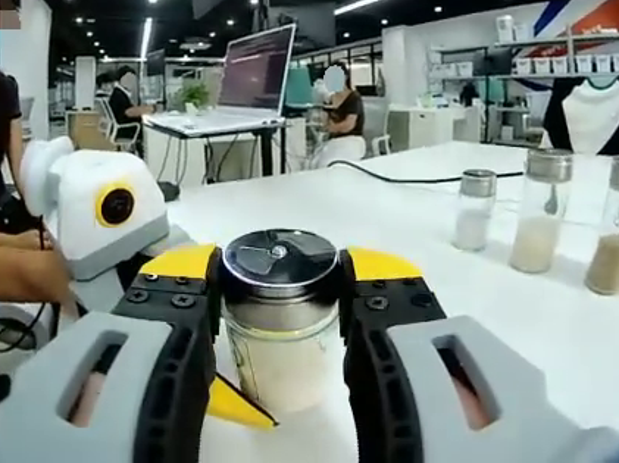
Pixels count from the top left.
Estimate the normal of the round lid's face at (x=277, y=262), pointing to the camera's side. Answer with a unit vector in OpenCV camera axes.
(0.05, -0.79, -0.61)
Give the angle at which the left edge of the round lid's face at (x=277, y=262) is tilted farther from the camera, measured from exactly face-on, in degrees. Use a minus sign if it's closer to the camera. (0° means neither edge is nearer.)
0
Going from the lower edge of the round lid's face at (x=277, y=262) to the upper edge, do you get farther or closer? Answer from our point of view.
farther
